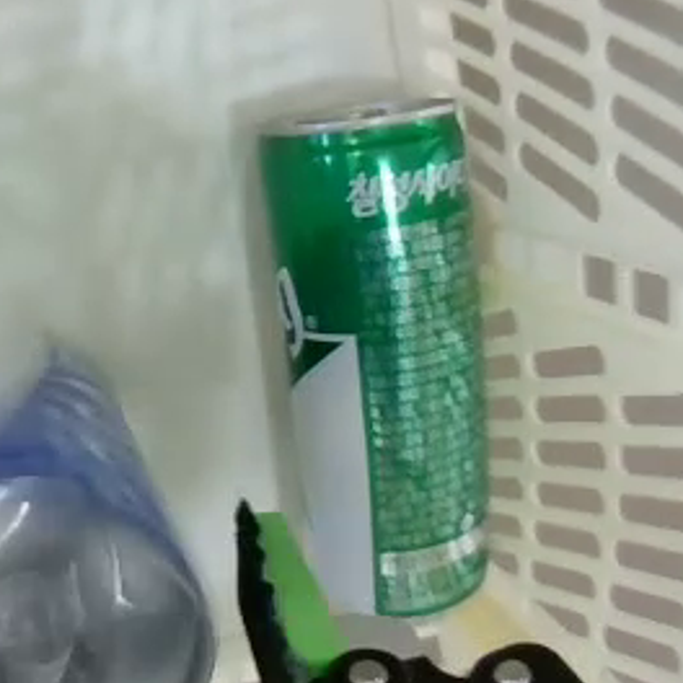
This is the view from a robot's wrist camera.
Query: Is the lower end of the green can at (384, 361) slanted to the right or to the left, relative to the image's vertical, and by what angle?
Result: 4° right
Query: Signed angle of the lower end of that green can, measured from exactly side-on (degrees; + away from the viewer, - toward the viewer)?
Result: 18
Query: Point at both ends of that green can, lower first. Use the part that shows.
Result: (392, 616) and (358, 108)
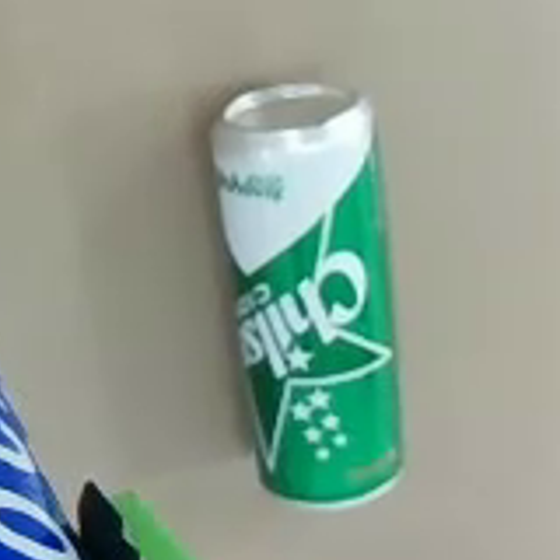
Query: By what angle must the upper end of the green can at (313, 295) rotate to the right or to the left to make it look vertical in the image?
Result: turn it 7° right
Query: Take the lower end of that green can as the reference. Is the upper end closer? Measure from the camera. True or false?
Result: true
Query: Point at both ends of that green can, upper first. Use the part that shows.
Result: (284, 83) and (334, 507)
